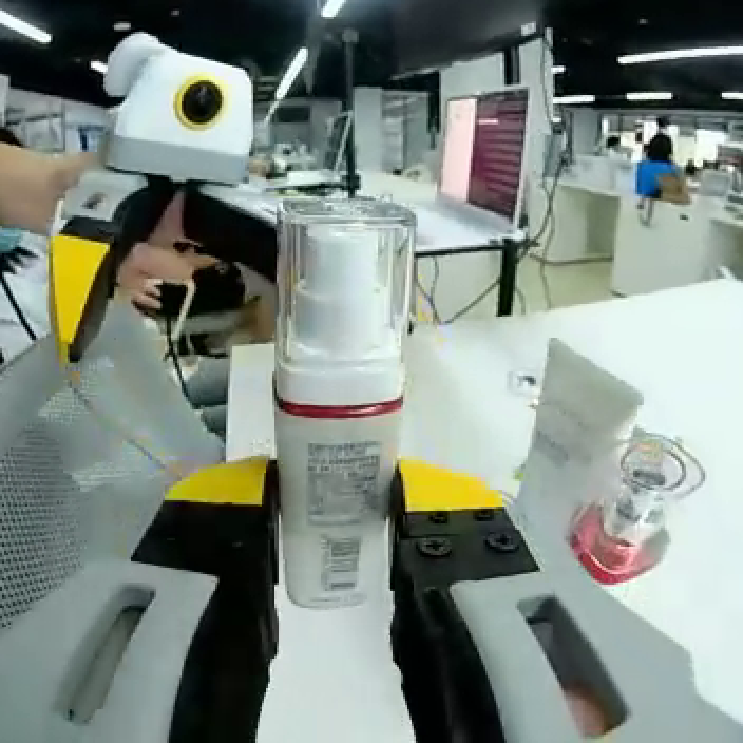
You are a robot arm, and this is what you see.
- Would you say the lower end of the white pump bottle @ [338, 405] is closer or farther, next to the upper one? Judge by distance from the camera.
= Farther
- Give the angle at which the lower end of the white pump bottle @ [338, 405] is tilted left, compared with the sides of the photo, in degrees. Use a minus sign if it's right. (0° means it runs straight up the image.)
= 3
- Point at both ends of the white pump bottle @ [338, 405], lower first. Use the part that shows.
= [327, 609] and [350, 198]
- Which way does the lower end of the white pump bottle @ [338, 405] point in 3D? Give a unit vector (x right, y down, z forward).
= (-0.07, 0.93, 0.37)
